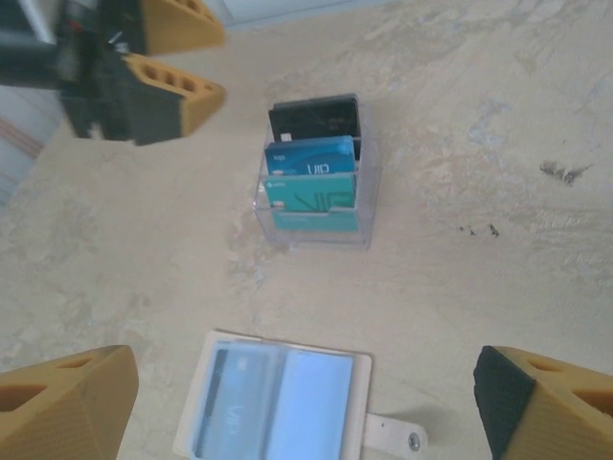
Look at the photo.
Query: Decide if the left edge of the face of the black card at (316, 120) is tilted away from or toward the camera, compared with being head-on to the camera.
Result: away
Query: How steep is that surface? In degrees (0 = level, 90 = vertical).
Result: 51°
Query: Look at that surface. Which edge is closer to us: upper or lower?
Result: upper
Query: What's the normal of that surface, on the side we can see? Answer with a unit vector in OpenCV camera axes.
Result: [-0.40, 0.41, -0.82]
